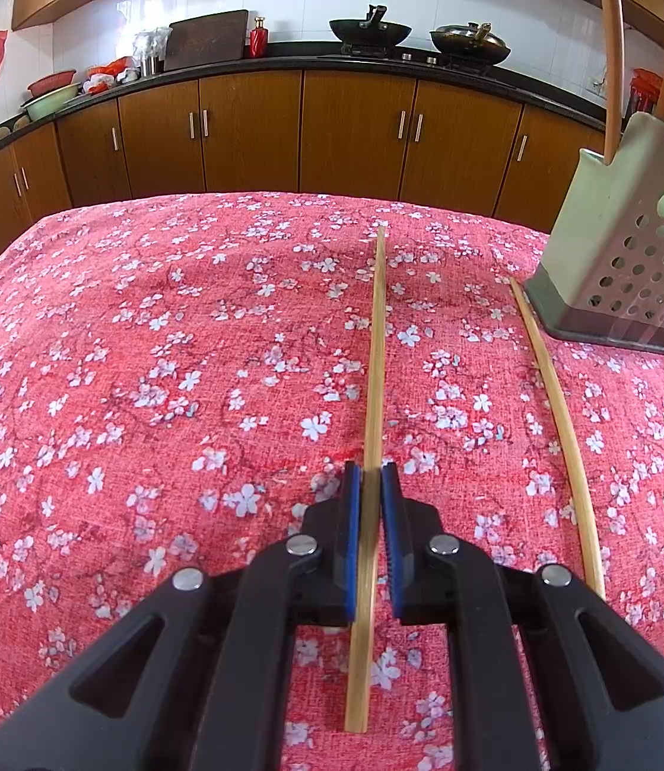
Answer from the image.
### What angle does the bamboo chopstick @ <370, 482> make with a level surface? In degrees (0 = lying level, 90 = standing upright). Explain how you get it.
Ends: lower <357, 734>; upper <381, 225>
Axis, upper to lower (right, down, forward): [-0.11, 0.78, -0.61]
Up: [0.04, -0.62, -0.78]
Result: 0°

